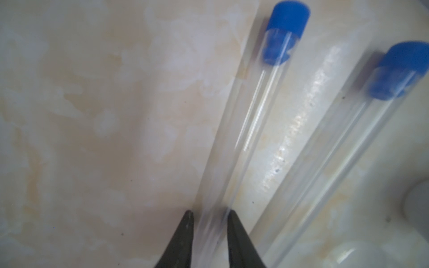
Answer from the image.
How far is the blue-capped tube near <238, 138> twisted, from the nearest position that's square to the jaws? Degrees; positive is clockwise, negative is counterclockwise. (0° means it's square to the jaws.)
20
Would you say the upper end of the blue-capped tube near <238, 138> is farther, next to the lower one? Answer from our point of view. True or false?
false
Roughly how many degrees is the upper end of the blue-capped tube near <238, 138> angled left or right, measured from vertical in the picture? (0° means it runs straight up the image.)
22 degrees right
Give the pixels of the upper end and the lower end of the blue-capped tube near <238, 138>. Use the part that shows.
<292, 0> and <188, 264>
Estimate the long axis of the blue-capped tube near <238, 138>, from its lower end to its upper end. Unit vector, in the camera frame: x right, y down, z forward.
(0.34, -0.91, -0.24)
